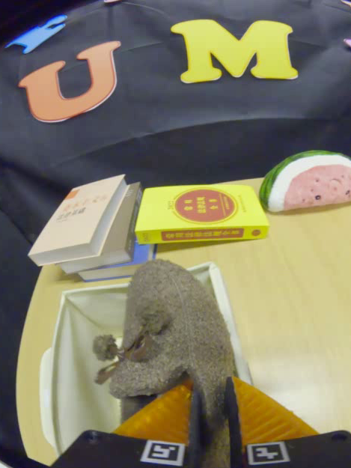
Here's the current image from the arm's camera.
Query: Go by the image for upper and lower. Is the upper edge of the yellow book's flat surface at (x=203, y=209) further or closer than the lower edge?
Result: further
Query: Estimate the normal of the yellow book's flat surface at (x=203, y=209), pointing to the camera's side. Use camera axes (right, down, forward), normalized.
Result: (-0.05, -0.70, -0.72)
